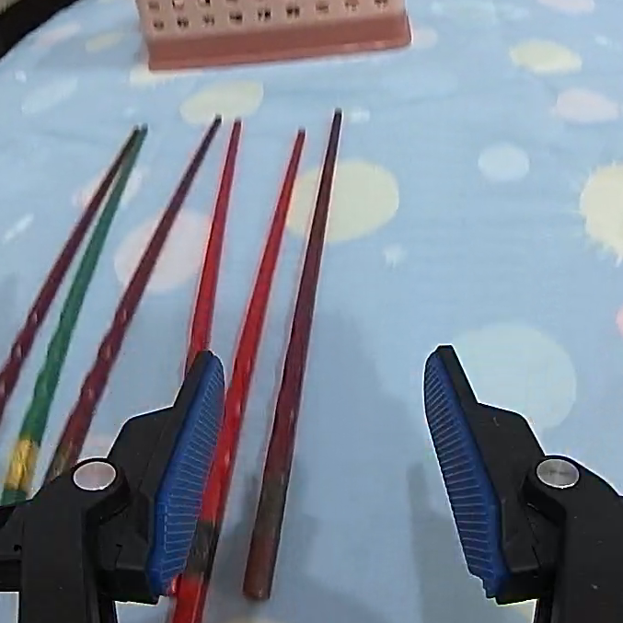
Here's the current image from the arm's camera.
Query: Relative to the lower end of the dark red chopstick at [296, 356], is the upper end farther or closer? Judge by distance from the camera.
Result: farther
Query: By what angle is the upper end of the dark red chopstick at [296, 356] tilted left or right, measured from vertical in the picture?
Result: 10° right
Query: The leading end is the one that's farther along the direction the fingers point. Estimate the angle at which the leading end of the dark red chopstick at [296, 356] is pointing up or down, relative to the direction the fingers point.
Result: 29° up
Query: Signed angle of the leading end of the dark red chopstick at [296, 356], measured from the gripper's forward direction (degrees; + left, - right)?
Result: -7
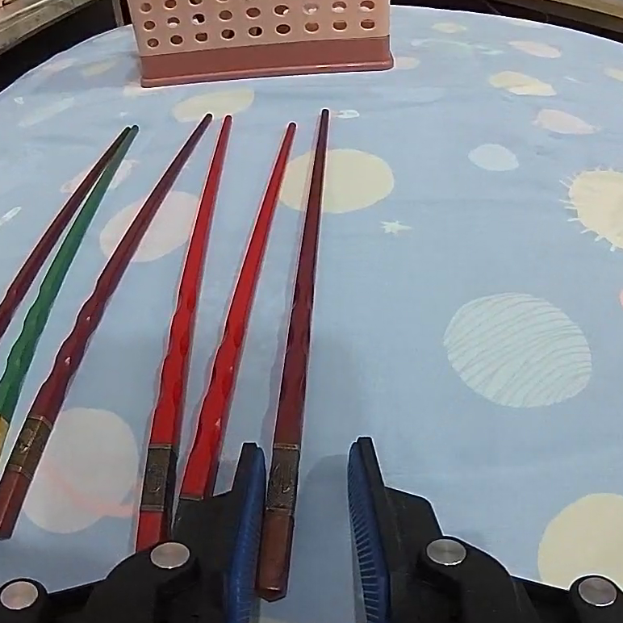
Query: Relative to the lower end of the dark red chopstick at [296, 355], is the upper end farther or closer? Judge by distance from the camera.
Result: farther
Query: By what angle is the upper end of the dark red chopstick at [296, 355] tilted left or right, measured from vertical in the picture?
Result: 6° right
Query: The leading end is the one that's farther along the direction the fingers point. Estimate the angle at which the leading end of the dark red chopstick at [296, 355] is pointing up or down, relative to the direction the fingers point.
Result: 35° up
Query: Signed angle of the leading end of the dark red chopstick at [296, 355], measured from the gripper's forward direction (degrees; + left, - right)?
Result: -5
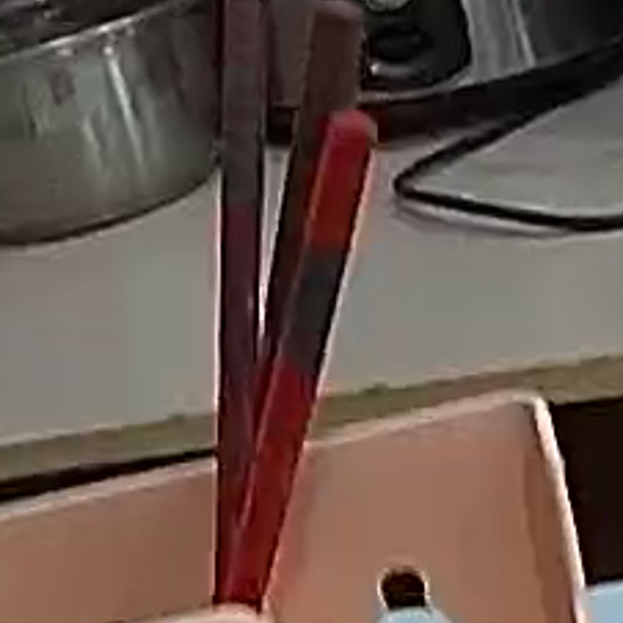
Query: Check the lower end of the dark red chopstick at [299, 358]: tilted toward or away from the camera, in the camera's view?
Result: away
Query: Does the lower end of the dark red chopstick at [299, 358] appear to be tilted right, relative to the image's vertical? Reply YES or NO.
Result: NO
